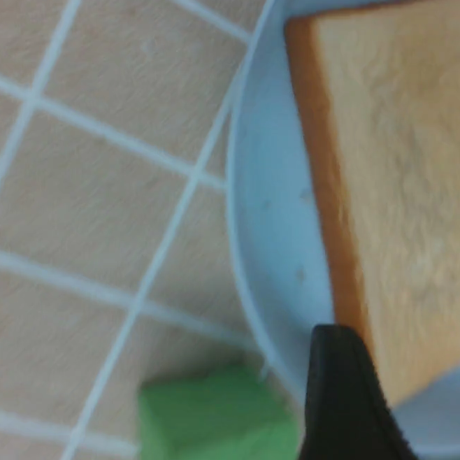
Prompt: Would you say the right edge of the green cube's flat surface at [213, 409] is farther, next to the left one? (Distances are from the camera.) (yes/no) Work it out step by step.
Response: Normal (right, down, forward): [0.16, -0.86, -0.48]
Result: yes

